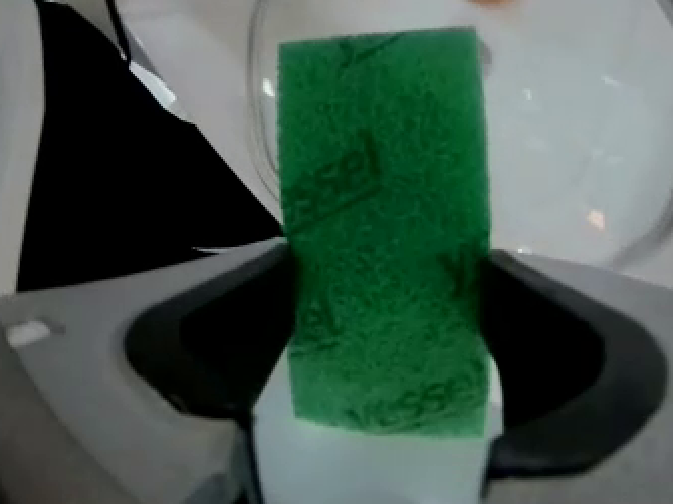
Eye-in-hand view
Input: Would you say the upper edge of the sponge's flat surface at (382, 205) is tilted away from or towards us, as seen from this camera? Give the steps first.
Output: Normal (right, down, forward): [-0.20, 0.34, -0.92]
Result: Towards
